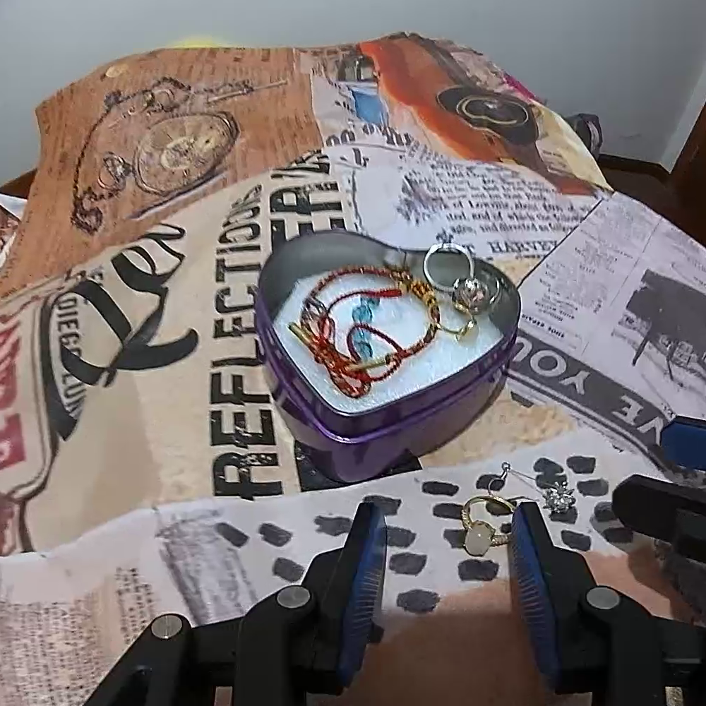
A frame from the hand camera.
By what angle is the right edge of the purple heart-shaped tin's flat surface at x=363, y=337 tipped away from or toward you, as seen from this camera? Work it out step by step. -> Normal (right, down, forward): (0.05, -0.69, -0.72)
Result: 6 degrees away from me.
